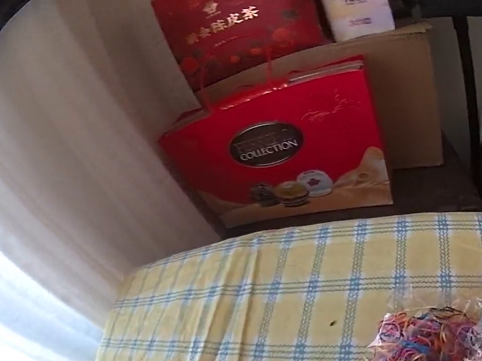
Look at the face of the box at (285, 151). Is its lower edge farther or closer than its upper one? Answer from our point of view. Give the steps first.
Normal (right, down, forward): [-0.28, 0.61, -0.74]
Result: Farther.
